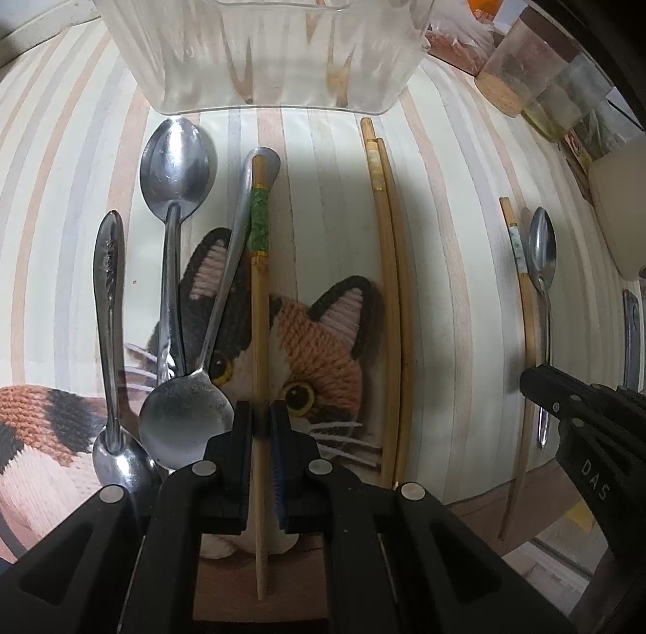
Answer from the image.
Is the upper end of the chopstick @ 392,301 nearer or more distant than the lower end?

More distant

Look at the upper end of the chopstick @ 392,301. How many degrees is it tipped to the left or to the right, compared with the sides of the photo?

To the left by 3°

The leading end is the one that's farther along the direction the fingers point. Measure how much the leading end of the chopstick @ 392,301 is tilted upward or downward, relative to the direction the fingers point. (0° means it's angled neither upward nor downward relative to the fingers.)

Upward by 73°

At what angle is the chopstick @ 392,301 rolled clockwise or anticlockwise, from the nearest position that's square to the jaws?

Anticlockwise by 1°

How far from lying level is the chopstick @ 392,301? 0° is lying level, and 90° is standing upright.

2°

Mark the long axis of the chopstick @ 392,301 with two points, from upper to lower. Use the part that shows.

364,117 and 383,487

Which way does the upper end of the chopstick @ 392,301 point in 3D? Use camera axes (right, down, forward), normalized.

x=-0.02, y=-1.00, z=0.08

